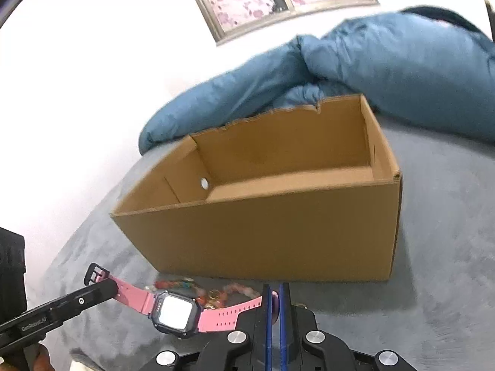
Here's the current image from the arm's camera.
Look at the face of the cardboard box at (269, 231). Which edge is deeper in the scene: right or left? left
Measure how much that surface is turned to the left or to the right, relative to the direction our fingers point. left by 15°
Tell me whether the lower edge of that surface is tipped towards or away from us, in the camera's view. away
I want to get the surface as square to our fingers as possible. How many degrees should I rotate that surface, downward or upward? turn it up by 36°
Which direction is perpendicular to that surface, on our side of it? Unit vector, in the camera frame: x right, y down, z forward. x=-0.31, y=0.62, z=-0.73
